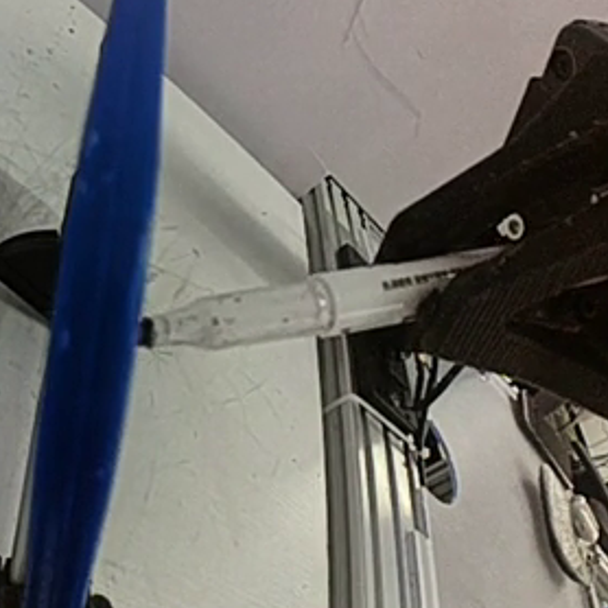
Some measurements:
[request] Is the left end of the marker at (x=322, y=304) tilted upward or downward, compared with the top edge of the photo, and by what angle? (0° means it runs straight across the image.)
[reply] 13 degrees downward
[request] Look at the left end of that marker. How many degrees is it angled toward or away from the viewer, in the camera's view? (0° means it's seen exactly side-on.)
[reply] 36 degrees toward the viewer
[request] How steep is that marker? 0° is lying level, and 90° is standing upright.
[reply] 32 degrees
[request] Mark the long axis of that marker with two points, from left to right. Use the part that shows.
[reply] (x=141, y=342) and (x=504, y=261)
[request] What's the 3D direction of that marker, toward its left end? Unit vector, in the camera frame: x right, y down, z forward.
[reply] x=-0.83, y=0.17, z=-0.53
